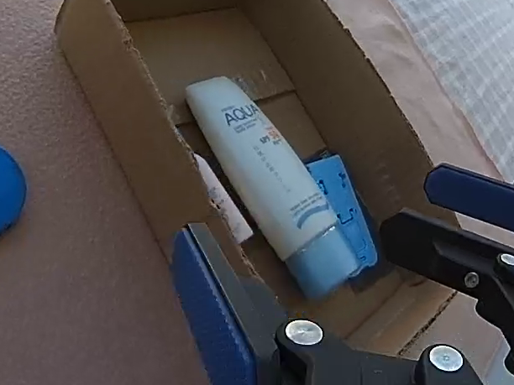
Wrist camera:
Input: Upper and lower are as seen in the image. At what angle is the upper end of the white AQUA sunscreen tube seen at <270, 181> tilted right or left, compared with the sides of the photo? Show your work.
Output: Ends: upper <198, 78>; lower <337, 287>
Result: left by 33°
